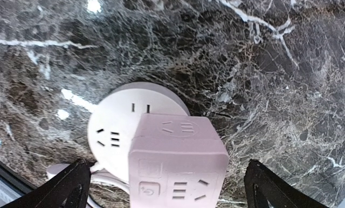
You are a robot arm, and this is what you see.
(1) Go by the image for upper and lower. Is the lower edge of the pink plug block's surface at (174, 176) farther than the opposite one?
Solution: yes
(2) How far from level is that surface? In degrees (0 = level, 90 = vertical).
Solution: 2°
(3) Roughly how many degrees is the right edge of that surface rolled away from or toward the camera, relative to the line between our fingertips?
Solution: away by 1°
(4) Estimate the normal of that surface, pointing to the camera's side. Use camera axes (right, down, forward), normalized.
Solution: x=0.04, y=0.28, z=-0.96
